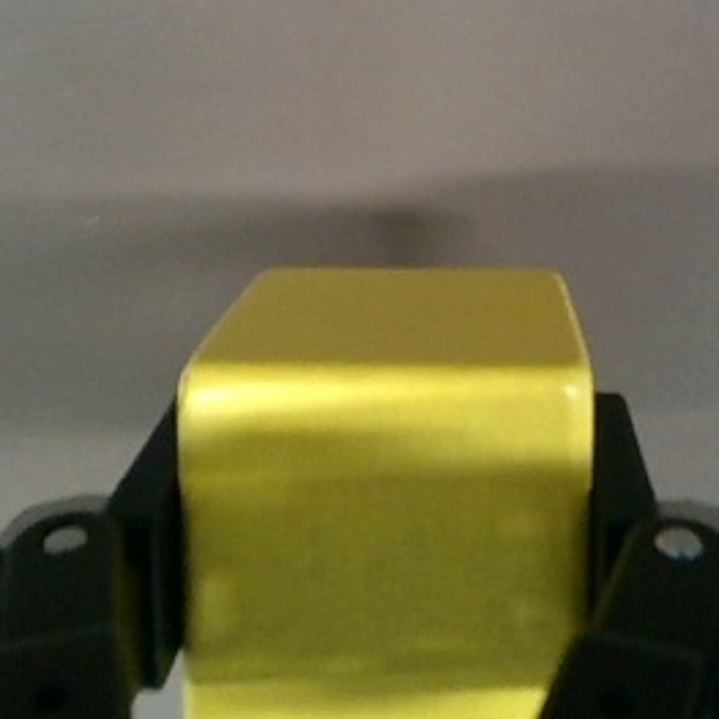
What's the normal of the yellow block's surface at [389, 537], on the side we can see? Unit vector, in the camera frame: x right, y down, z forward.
(-0.07, 0.31, -0.95)
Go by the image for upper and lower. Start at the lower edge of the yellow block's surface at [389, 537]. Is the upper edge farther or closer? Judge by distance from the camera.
Closer.
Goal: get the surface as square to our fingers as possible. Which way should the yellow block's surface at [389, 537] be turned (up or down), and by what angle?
Turn it down by 4 deg.
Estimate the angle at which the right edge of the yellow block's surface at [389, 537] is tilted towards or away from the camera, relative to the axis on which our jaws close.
Away from the camera by 1 deg.
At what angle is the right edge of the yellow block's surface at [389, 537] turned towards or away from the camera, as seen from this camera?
Towards the camera by 3 deg.
